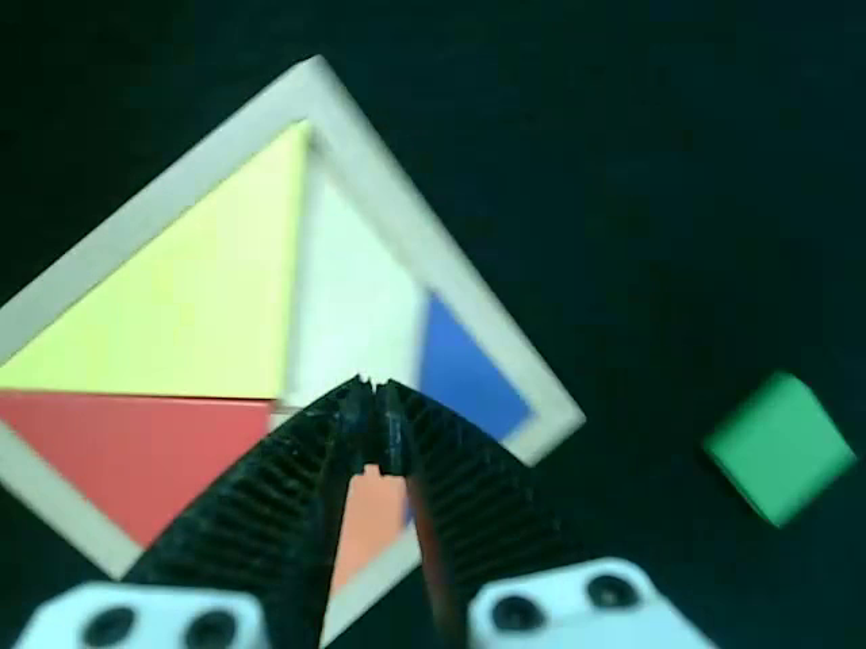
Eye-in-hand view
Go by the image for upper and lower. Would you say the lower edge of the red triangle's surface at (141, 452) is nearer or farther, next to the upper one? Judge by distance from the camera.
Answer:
farther
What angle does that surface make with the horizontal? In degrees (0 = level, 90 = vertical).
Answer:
1 deg
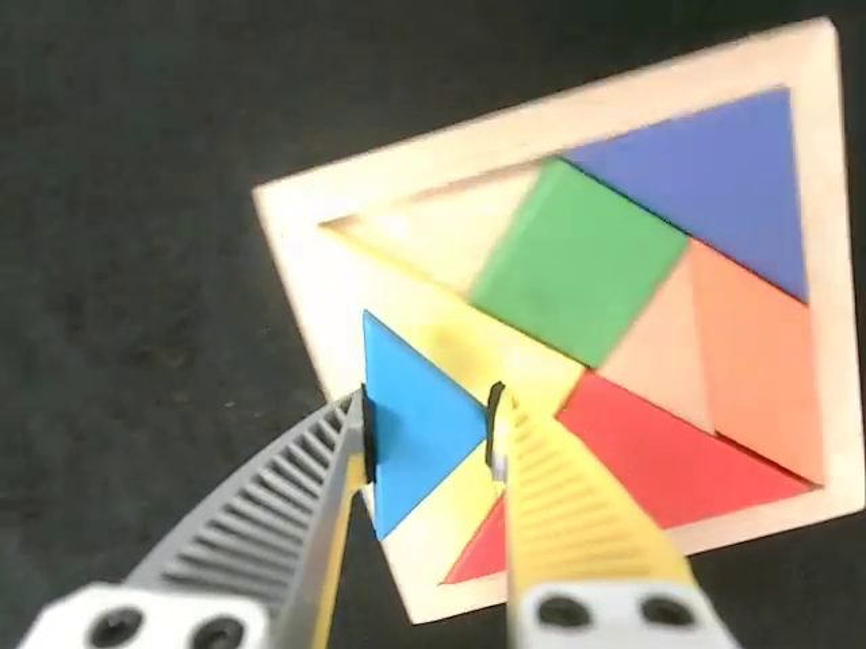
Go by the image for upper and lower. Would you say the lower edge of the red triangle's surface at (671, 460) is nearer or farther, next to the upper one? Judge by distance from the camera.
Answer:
farther
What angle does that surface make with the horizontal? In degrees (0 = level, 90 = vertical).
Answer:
2 deg
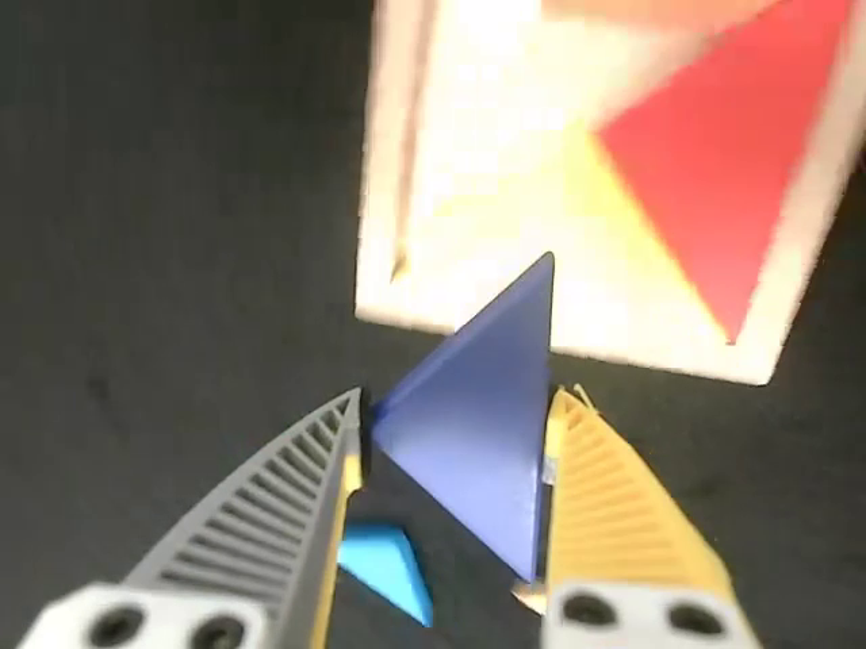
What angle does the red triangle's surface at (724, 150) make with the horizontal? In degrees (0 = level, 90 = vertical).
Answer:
1 deg
